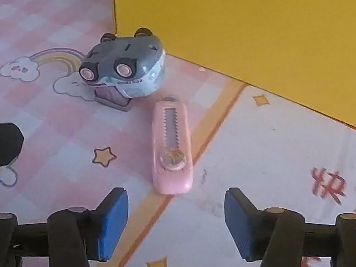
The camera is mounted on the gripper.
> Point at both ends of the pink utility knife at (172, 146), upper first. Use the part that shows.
(169, 97) and (174, 194)
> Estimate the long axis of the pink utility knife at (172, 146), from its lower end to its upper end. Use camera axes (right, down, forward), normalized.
[-0.05, -0.77, 0.64]
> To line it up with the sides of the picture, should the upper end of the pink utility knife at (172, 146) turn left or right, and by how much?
turn it right by 3°
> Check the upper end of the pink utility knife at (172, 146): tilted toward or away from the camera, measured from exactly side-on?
away from the camera
